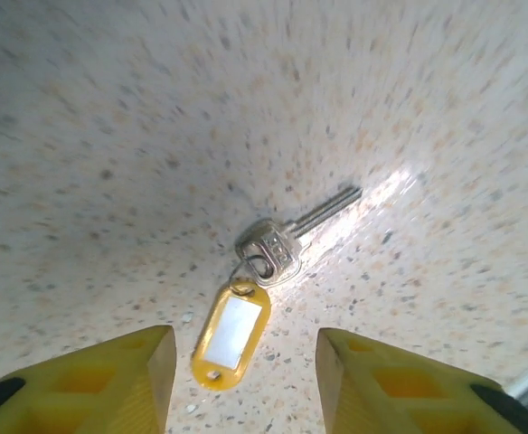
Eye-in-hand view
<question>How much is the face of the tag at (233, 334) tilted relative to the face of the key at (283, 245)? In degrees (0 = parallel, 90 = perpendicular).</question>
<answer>3 deg</answer>
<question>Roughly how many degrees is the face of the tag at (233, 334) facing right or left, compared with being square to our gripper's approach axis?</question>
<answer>5 deg right</answer>
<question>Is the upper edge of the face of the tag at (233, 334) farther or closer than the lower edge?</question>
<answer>closer</answer>
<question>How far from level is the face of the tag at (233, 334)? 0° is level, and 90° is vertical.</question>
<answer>2 deg</answer>
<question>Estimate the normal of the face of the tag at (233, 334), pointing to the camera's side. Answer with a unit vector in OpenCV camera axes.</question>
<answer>x=0.12, y=0.18, z=-0.98</answer>
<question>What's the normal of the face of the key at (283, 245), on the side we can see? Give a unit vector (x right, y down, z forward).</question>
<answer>x=0.17, y=0.19, z=-0.97</answer>
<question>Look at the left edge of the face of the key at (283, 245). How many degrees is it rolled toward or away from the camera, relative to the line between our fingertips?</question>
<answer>7 deg toward the camera</answer>
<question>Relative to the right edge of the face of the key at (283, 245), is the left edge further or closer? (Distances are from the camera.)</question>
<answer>closer</answer>
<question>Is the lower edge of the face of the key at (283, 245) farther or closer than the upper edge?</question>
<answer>farther</answer>
